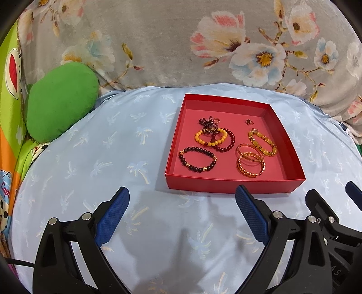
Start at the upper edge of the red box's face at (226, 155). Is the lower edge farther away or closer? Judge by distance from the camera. closer
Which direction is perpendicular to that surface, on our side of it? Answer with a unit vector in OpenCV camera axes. x=-0.03, y=-0.66, z=-0.75
